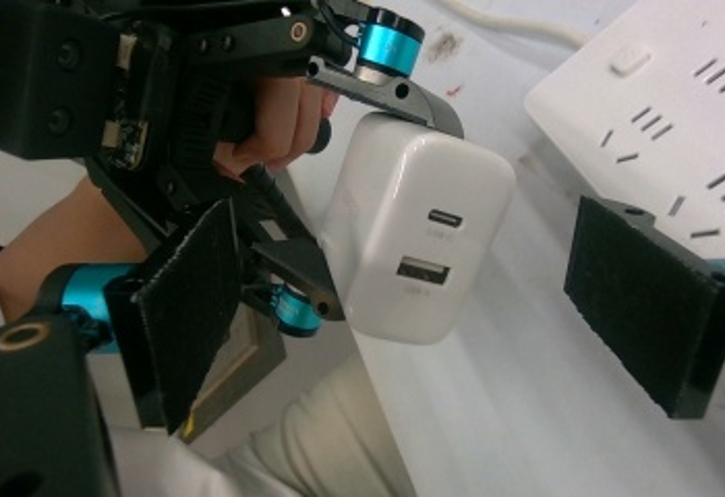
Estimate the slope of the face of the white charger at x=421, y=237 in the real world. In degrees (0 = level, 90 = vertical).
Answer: 68°
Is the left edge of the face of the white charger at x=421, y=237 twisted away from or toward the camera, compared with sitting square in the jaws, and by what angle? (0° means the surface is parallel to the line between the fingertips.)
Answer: 5° toward
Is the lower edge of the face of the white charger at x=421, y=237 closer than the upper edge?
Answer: No
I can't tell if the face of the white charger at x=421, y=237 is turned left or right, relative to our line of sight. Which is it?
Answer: Right
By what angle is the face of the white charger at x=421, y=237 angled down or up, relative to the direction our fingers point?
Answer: 3° down
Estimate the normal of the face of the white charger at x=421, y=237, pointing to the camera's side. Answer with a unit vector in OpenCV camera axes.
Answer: x=0.08, y=0.36, z=-0.93
